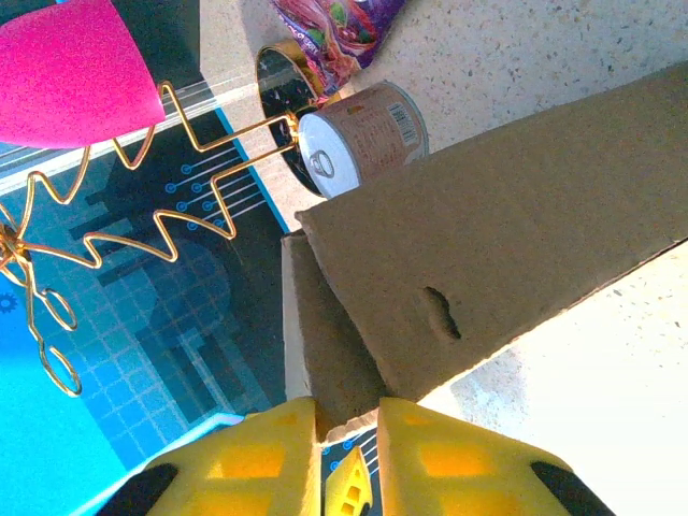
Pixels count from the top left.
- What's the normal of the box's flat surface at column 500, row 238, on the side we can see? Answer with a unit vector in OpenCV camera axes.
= (0.10, -0.41, -0.91)
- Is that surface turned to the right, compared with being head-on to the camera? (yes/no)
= Yes.
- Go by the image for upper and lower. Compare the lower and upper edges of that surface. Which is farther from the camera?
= Upper.
